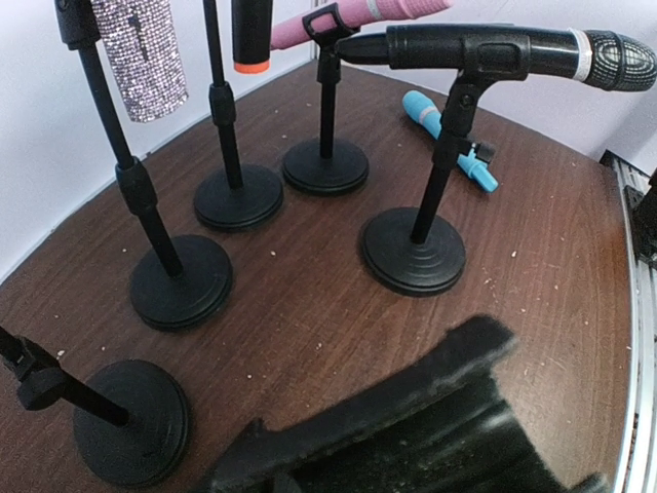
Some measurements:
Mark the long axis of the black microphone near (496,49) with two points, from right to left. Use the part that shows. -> (656,76) and (338,51)
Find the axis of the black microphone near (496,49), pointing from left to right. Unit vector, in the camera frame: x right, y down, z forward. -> [0.95, 0.05, -0.30]
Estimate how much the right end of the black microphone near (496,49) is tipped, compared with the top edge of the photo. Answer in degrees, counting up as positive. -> -4
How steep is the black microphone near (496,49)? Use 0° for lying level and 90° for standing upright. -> 12°.
